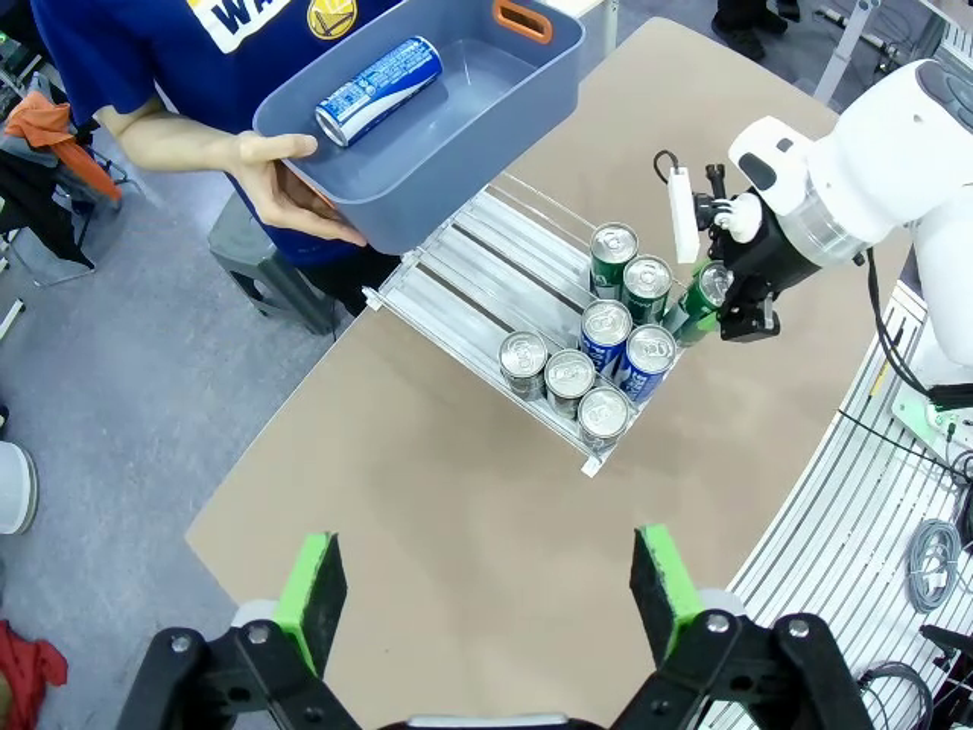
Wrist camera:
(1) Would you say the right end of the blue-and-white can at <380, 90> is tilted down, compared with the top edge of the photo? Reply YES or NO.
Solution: NO
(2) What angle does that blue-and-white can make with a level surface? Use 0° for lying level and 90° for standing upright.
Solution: 0°
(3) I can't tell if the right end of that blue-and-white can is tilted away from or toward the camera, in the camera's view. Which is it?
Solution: away
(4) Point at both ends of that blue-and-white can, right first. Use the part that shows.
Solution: <435, 49> and <326, 134>
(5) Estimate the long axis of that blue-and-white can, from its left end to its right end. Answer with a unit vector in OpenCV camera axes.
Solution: (0.71, -0.70, 0.10)
